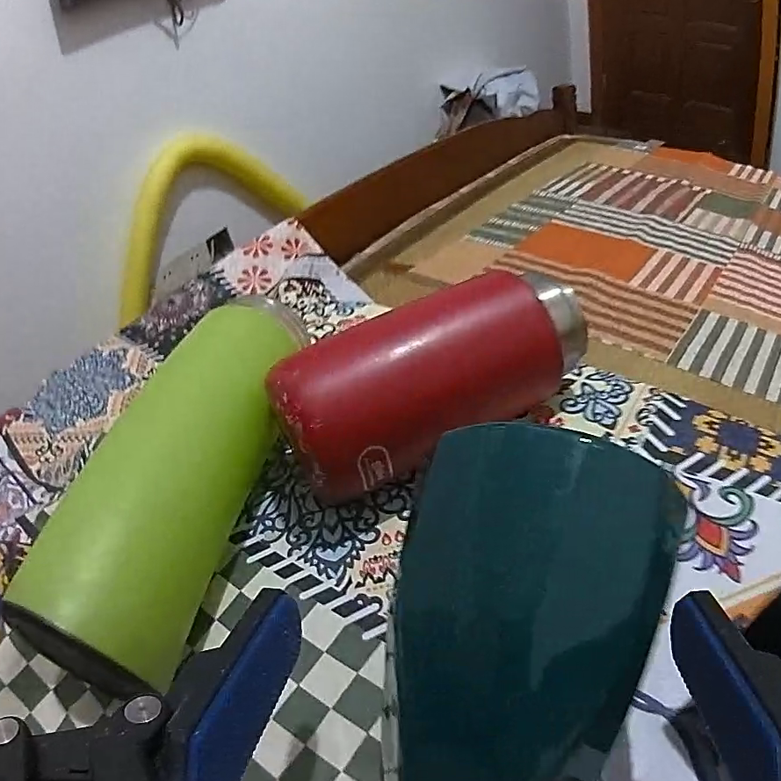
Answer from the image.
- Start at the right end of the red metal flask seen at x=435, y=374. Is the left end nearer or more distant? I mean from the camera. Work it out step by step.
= Ends: left x=292, y=449; right x=581, y=304
Axis, right to left (right, down, forward): (-0.87, 0.44, -0.21)
Result: nearer
